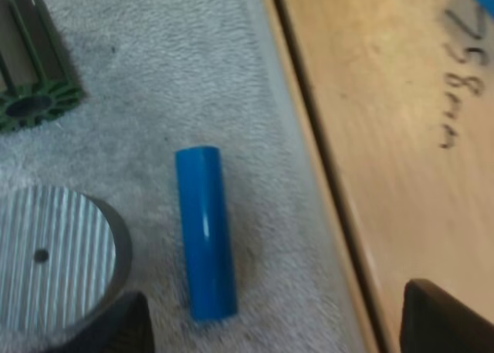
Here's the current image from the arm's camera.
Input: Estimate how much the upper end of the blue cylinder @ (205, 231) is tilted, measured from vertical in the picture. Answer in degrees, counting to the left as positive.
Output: 8
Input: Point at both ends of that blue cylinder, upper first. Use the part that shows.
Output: (193, 147) and (218, 319)
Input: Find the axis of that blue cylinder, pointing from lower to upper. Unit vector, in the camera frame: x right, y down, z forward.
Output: x=-0.16, y=-0.97, z=0.17
